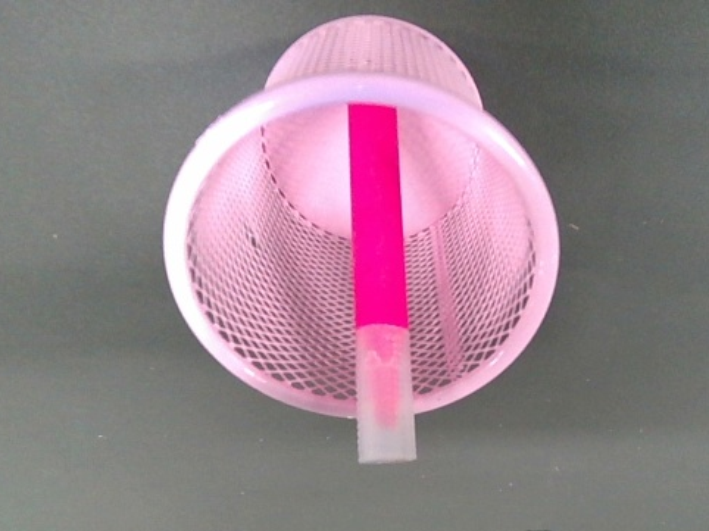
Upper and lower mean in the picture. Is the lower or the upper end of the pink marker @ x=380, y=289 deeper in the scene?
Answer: upper
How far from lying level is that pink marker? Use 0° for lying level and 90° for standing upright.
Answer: 45°
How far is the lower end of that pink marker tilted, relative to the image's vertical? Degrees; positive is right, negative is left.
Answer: 2
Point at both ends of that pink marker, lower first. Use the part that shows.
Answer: x=385, y=462 and x=374, y=104
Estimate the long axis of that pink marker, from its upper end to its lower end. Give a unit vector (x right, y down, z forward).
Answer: (0.02, 0.96, -0.27)
